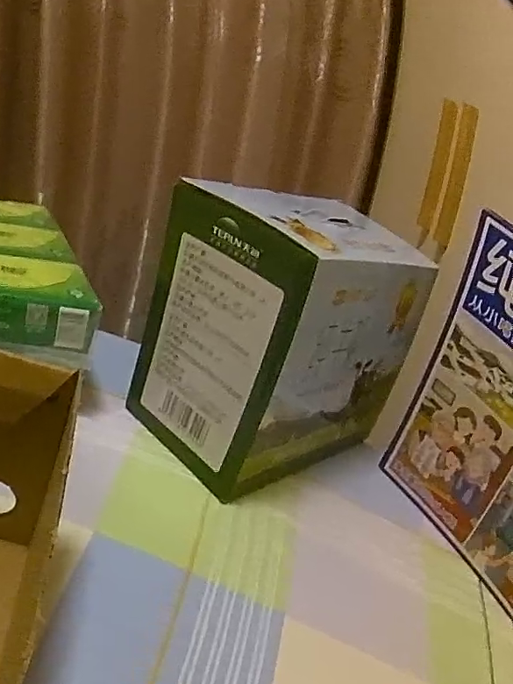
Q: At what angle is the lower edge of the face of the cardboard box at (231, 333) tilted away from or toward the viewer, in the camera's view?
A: 7 degrees away
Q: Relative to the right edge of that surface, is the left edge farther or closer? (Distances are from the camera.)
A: Farther
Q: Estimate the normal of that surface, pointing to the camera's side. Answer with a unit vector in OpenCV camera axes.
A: [-0.56, 0.11, -0.82]
